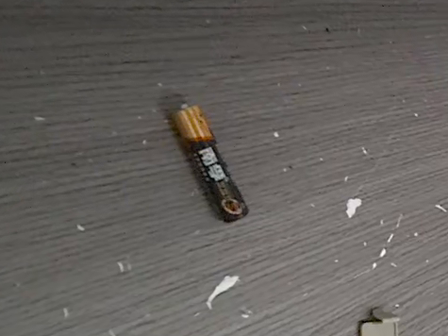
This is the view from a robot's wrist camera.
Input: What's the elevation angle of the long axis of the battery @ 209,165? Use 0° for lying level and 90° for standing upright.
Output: 0°
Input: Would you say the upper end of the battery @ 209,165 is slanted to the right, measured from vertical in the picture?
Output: no
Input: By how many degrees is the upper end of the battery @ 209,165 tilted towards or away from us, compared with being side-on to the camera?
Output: towards us by 6°
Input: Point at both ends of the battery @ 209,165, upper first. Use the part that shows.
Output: 181,108 and 235,220
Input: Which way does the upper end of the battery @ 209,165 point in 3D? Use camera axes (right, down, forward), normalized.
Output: x=-0.40, y=-0.91, z=-0.11
